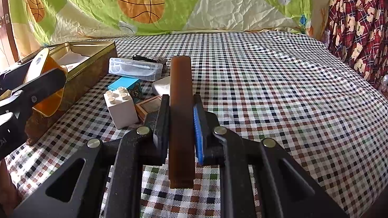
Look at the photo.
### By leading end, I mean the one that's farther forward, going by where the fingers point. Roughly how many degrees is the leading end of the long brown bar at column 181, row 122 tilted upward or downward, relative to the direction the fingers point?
Up by 40°

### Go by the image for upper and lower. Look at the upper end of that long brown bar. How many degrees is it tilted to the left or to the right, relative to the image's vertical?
0°

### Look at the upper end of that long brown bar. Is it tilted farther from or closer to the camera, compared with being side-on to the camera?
Farther

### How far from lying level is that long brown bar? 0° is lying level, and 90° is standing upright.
31°

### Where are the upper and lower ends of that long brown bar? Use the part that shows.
column 180, row 56 and column 181, row 188

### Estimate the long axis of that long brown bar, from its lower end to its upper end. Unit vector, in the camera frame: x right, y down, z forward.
(-0.04, -0.96, 0.28)

